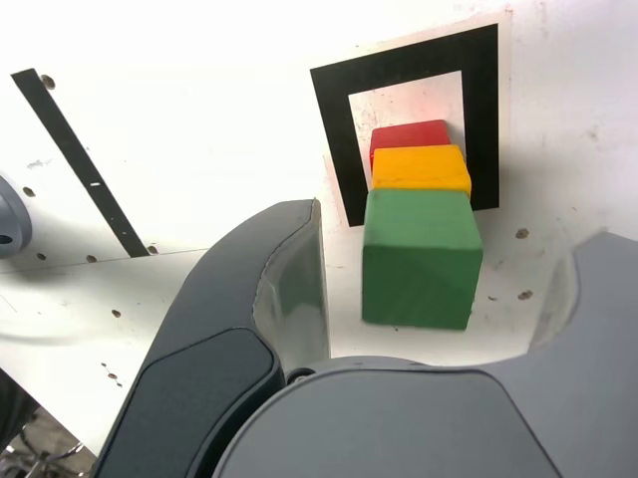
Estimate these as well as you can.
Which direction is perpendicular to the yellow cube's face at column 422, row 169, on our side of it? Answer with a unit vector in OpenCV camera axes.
[-0.11, -0.80, -0.59]
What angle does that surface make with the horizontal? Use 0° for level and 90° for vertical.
88 deg
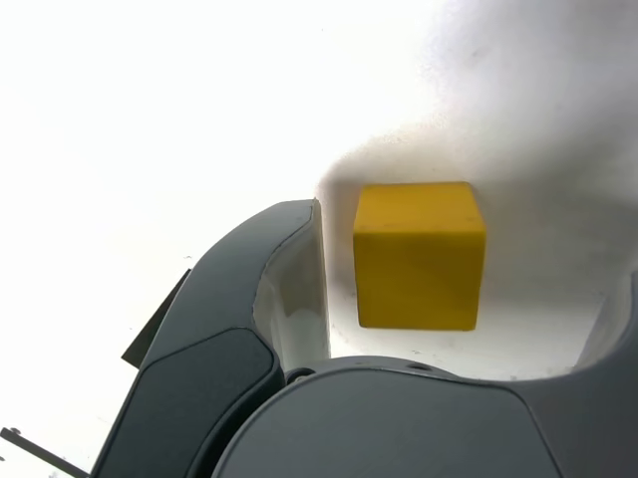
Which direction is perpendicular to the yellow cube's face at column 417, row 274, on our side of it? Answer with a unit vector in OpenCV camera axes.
[-0.20, 0.45, -0.87]
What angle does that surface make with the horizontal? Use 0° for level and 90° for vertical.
3 deg
